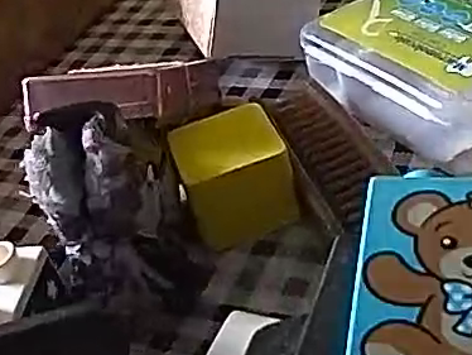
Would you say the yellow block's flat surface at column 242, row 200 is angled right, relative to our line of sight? Yep
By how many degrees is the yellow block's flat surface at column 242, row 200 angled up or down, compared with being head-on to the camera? Down by 34 degrees
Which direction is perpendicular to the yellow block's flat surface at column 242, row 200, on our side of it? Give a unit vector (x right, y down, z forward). (0.22, 0.52, -0.83)
